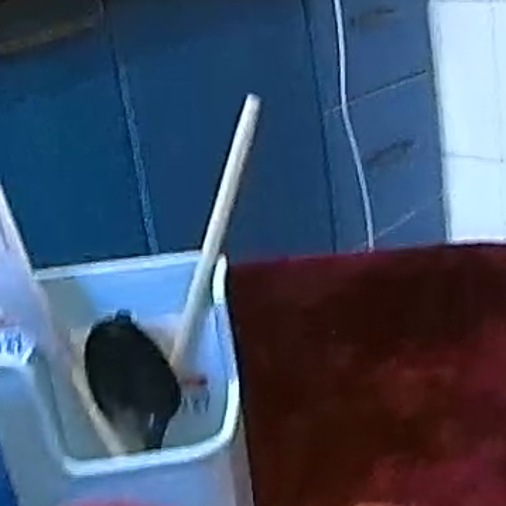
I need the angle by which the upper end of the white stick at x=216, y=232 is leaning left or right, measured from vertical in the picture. Right by 16°
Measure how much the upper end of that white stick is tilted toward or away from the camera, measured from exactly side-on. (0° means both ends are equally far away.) Toward the camera by 15°
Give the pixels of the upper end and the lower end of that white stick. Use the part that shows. x=256, y=95 and x=176, y=369
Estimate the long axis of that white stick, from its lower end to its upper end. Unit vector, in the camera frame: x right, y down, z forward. x=0.29, y=-0.92, z=-0.26
